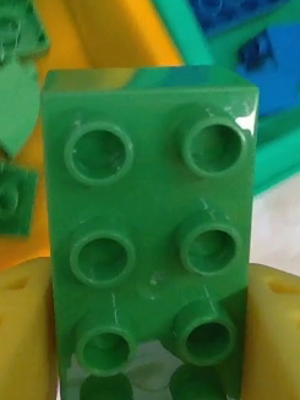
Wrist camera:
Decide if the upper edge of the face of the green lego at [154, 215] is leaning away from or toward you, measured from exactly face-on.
toward me

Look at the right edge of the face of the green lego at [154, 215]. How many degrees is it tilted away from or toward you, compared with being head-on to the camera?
away from me by 7°

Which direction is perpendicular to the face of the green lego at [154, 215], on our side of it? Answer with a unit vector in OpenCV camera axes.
[0.10, 0.40, -0.91]

